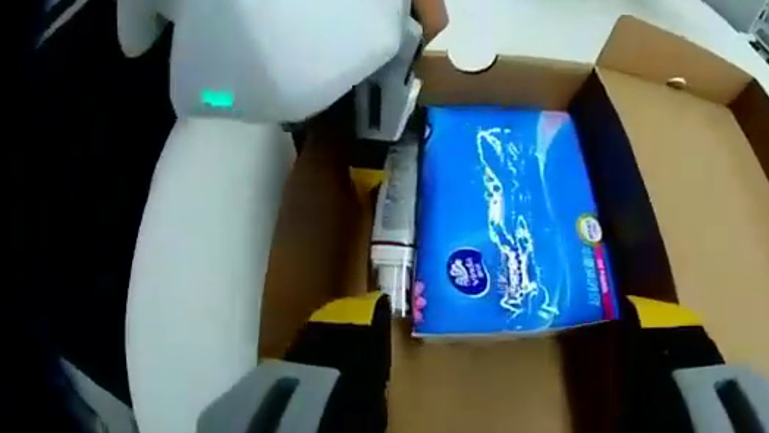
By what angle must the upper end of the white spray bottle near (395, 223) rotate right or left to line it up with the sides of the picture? Turn it 4° left.
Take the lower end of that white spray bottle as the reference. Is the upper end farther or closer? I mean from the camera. Farther.
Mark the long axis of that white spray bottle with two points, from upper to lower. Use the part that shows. (405, 130) and (392, 315)
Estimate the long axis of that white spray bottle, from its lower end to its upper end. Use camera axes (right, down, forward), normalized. (0.10, -0.93, 0.36)
